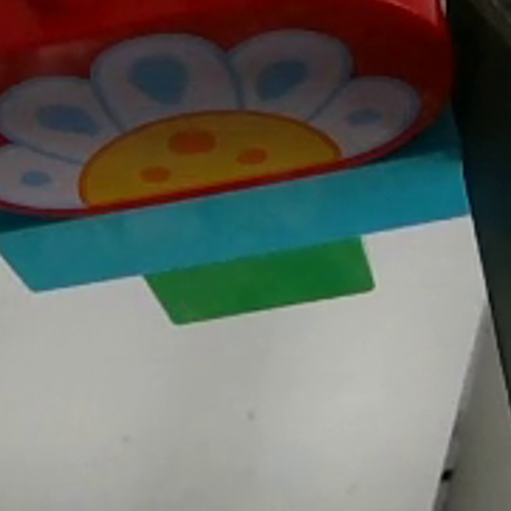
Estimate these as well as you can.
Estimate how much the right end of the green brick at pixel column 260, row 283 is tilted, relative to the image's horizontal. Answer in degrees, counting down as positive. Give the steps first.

Ends: right column 369, row 262; left column 150, row 304
Result: -11

